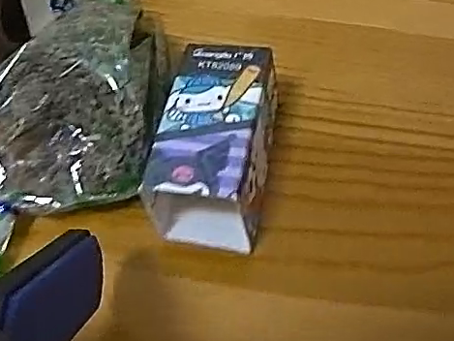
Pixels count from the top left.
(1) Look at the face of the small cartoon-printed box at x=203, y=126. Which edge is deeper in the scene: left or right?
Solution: Left
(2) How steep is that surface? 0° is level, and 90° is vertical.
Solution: 2°
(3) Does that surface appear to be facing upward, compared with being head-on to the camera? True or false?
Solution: True
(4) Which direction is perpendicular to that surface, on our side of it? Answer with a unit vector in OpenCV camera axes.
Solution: [-0.09, -0.58, -0.81]
